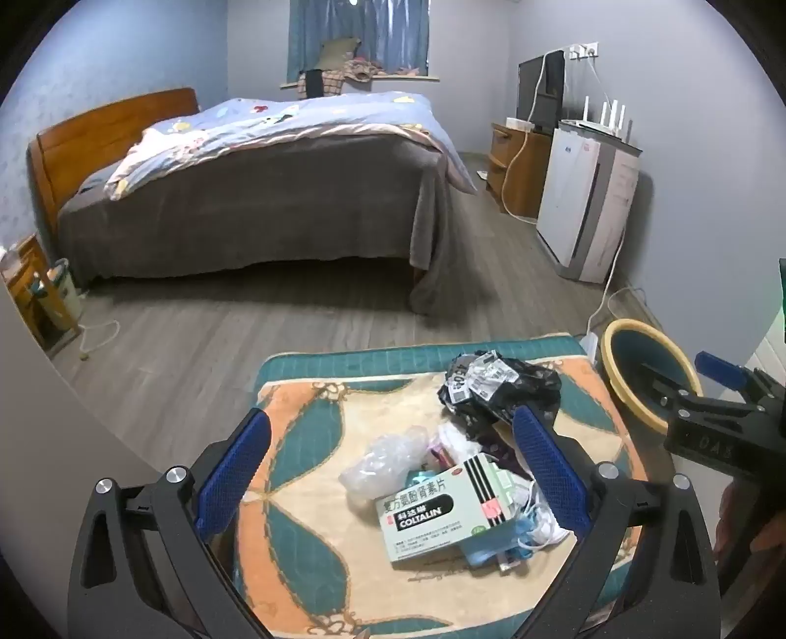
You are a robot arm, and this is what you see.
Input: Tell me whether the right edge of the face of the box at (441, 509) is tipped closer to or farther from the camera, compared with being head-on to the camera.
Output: closer
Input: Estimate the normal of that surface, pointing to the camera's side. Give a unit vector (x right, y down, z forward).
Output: [-0.50, -0.55, -0.67]
